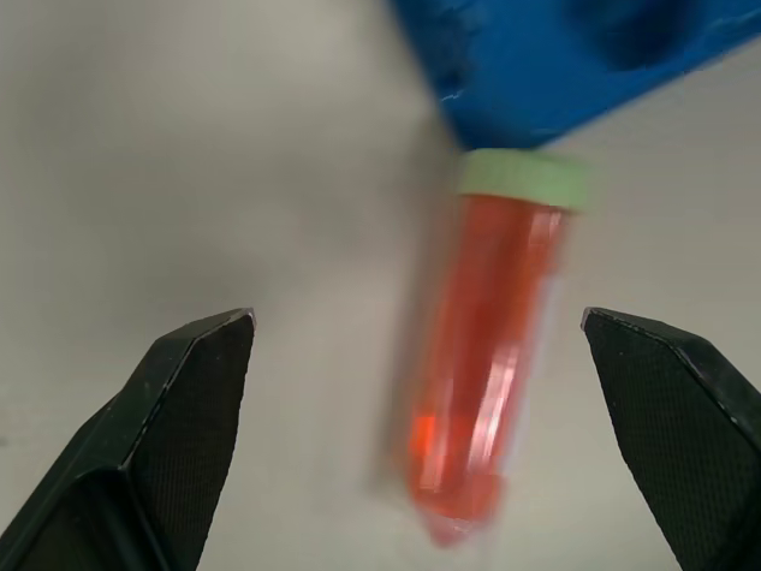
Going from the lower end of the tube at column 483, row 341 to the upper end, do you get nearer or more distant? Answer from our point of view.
Nearer
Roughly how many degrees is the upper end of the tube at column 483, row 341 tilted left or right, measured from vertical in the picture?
Right by 15 deg
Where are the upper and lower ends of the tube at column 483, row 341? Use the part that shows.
column 533, row 151 and column 430, row 539
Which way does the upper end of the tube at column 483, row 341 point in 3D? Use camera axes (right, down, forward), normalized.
(0.23, -0.97, -0.11)
